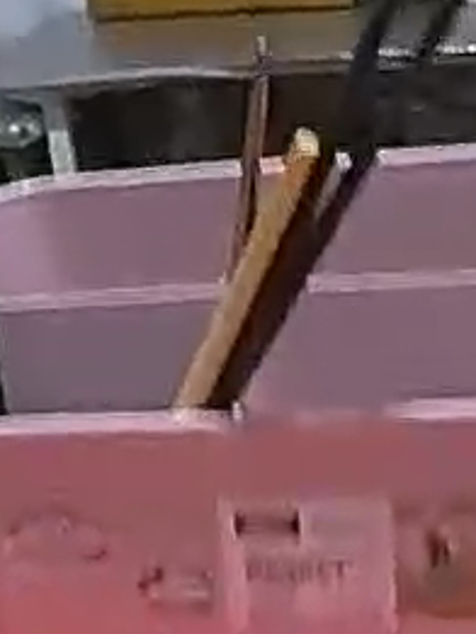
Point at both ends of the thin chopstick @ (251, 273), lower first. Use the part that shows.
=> (185, 412) and (315, 135)
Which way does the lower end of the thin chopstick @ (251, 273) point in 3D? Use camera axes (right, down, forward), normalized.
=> [-0.35, 0.75, 0.56]
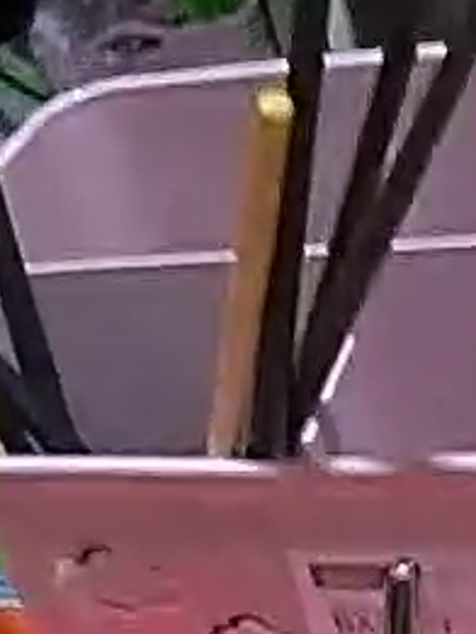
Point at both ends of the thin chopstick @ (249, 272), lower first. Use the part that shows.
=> (221, 457) and (278, 87)
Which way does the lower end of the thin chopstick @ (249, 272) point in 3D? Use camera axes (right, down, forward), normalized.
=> [-0.10, 0.67, 0.73]
